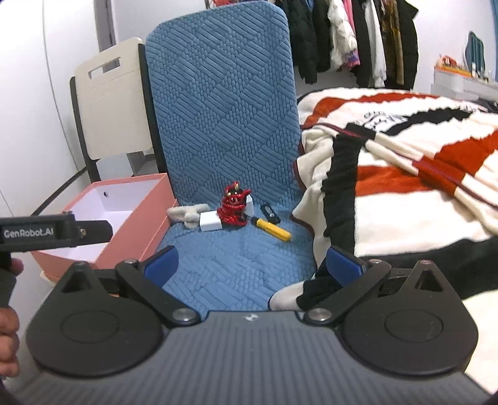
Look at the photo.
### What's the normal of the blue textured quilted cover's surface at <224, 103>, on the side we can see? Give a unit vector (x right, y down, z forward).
x=-0.11, y=0.46, z=-0.88

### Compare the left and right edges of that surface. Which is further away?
Left

